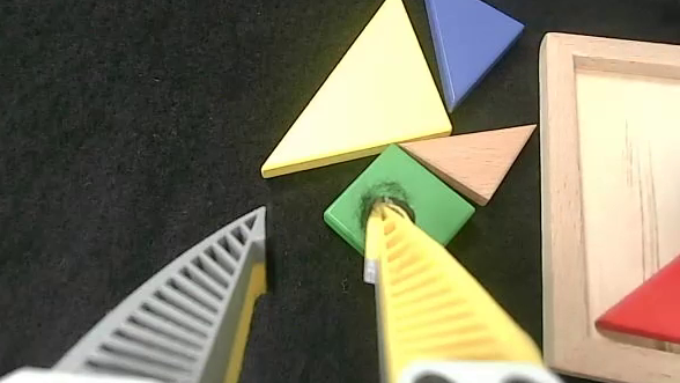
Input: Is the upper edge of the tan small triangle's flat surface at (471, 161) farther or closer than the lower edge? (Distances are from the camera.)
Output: farther
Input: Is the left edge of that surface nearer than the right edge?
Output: yep
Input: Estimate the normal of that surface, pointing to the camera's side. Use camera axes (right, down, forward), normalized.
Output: (0.12, -0.35, -0.93)
